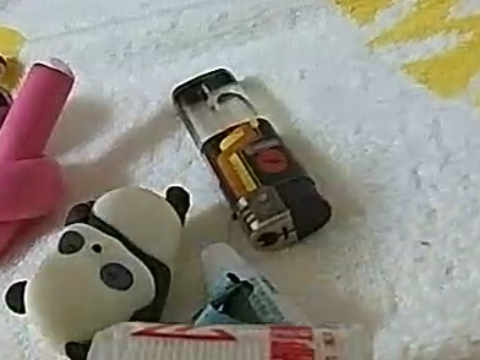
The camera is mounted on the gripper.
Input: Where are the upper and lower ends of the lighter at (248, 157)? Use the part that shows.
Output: (193, 75) and (302, 240)
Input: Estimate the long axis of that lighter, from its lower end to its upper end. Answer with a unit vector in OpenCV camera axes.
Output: [-0.32, -0.52, 0.79]
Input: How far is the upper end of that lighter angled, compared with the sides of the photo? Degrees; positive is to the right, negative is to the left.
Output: -33
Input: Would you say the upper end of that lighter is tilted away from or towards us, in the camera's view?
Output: away from us
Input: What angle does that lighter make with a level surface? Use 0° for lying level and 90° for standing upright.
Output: 2 degrees
